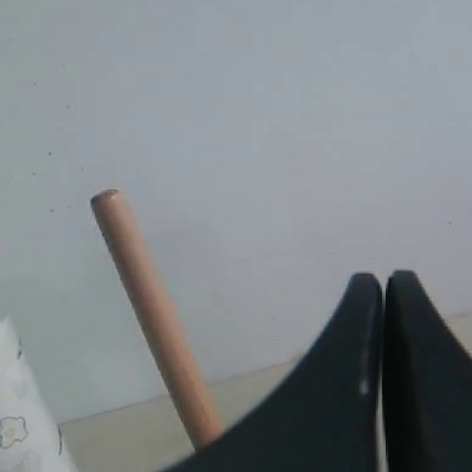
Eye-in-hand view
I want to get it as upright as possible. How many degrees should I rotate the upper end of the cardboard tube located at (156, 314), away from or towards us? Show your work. Ends: upper (103, 191); lower (210, 442)
Axis, lower to upper (right, down, forward): x=-0.35, y=-0.90, z=-0.27
Up: x=-0.37, y=-0.89, z=-0.28
Result: 0 degrees
